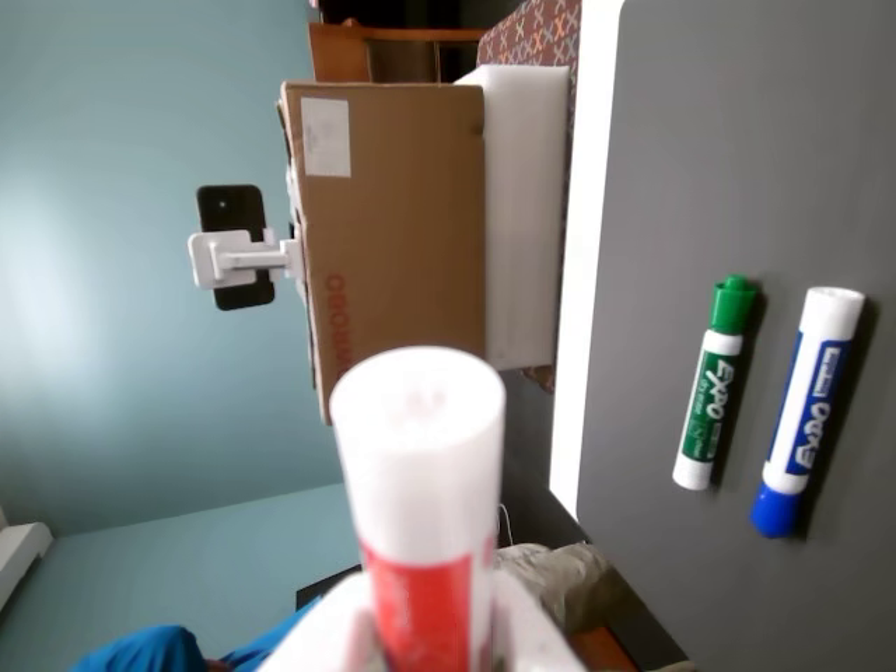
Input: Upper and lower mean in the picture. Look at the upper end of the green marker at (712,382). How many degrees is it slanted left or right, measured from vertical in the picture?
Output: right by 12 deg
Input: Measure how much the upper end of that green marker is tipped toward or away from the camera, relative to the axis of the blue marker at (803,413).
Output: away from the camera by 2 deg
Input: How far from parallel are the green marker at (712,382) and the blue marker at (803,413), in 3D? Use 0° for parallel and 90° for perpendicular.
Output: 2 deg
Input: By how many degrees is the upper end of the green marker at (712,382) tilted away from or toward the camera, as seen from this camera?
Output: toward the camera by 21 deg
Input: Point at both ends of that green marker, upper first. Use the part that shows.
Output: (735,275) and (689,489)
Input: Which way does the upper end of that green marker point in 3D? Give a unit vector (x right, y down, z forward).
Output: (0.02, -0.95, -0.32)
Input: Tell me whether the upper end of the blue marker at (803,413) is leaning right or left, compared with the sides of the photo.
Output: right
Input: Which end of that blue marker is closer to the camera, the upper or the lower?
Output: the upper end
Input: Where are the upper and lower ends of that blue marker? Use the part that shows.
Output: (837,288) and (769,537)
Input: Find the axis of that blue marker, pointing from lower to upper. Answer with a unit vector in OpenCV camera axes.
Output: (-0.01, -0.94, -0.33)
